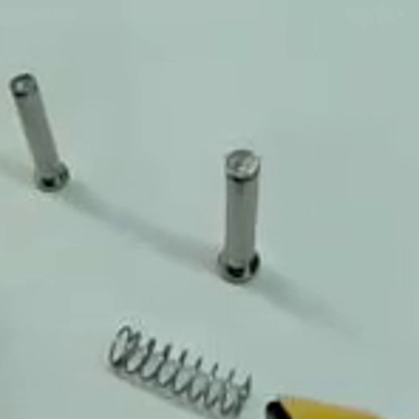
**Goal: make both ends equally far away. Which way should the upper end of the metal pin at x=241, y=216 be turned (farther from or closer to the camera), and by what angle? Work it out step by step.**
Ends: upper x=243, y=151; lower x=236, y=281
Axis, lower to upper (right, down, forward): x=-0.01, y=-0.63, z=-0.77
Result: Turn it 52° farther from the camera.

